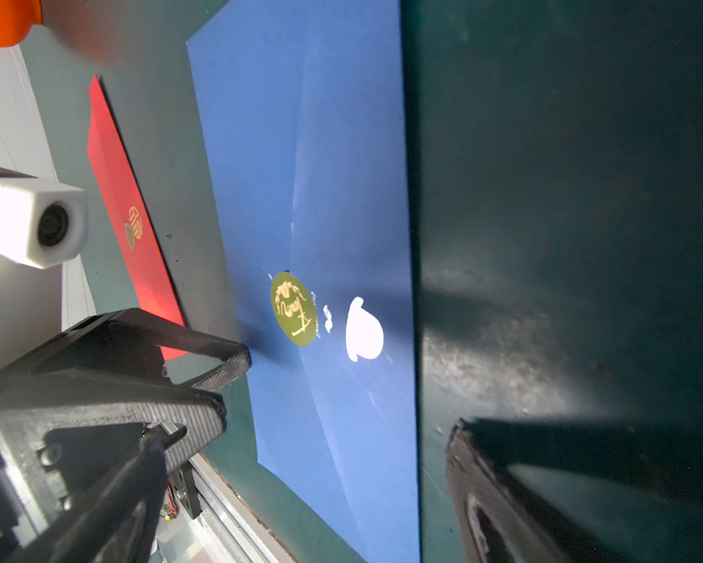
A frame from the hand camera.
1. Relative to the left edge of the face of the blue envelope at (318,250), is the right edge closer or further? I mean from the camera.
closer
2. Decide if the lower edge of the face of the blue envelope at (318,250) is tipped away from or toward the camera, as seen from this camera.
away from the camera
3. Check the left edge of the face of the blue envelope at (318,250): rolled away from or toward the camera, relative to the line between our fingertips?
away from the camera
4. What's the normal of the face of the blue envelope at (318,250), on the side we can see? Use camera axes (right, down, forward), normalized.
x=-0.60, y=0.26, z=-0.75
